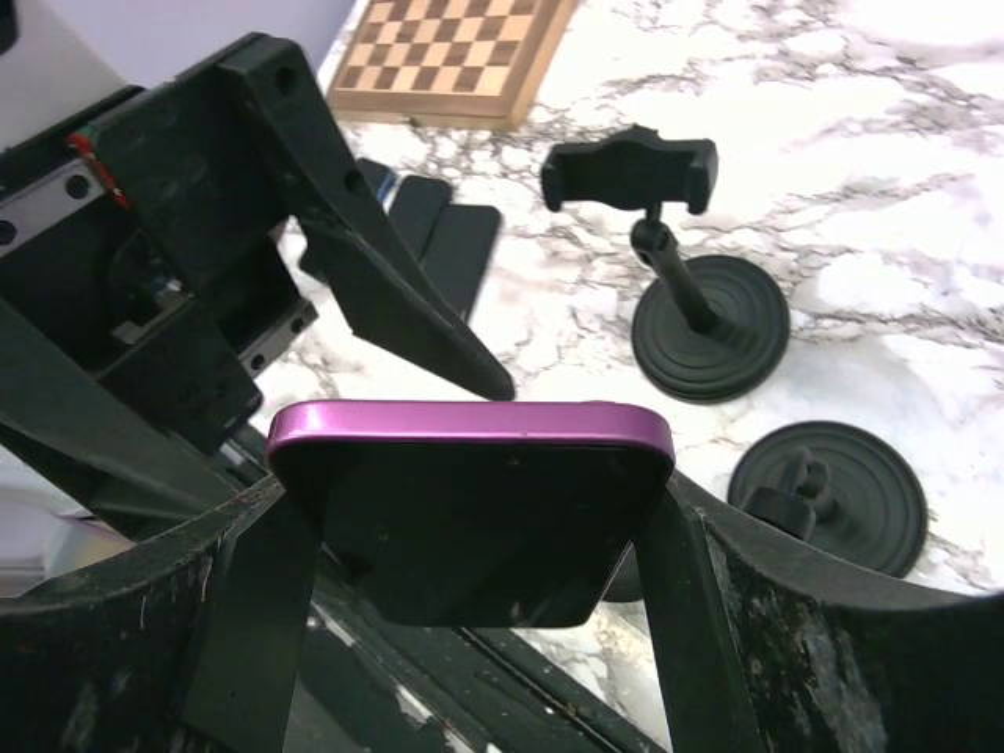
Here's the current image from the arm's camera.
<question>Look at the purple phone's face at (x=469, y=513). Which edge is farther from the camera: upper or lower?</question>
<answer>The lower edge.</answer>
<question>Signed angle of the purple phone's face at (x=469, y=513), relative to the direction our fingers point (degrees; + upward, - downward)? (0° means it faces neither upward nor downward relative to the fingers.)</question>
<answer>-4</answer>
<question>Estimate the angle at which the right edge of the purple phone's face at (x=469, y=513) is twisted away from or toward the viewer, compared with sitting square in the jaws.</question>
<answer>1° toward the viewer.</answer>
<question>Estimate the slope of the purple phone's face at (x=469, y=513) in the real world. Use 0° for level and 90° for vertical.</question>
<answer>74°.</answer>
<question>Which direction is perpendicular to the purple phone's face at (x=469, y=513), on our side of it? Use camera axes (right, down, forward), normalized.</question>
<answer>(-0.02, 0.80, -0.60)</answer>
